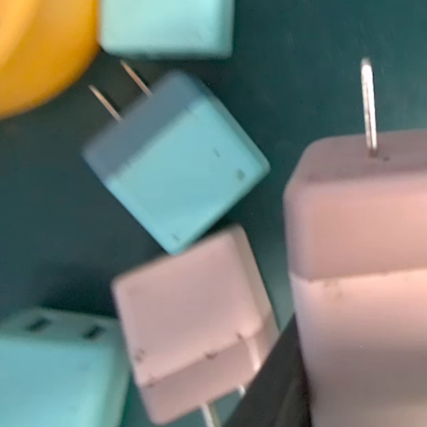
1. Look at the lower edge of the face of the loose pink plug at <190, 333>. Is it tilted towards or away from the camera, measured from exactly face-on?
Away
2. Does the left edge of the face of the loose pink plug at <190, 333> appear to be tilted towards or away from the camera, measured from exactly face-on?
Away
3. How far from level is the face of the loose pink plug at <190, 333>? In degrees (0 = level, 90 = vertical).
1 deg
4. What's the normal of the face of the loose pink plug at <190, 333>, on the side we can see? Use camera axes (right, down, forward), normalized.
x=-0.27, y=0.18, z=-0.95
